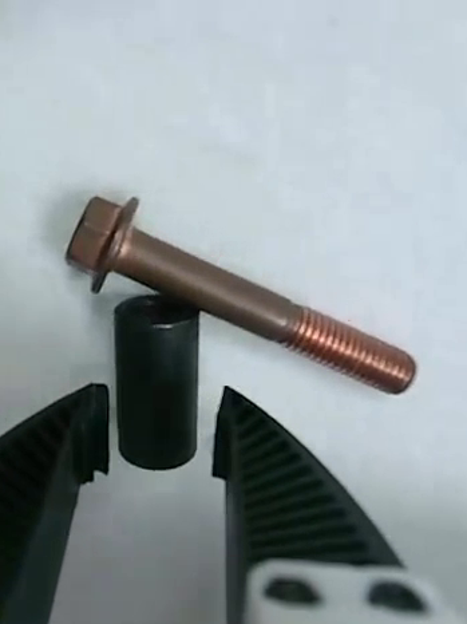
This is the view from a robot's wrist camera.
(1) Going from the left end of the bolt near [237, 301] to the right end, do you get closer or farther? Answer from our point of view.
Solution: Farther.
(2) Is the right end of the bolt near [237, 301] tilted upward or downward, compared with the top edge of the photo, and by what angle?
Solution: Downward by 24°.
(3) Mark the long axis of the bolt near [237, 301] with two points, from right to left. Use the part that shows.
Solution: [414, 379] and [74, 229]
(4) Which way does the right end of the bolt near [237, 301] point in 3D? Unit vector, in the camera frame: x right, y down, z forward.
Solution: (0.89, 0.39, 0.24)
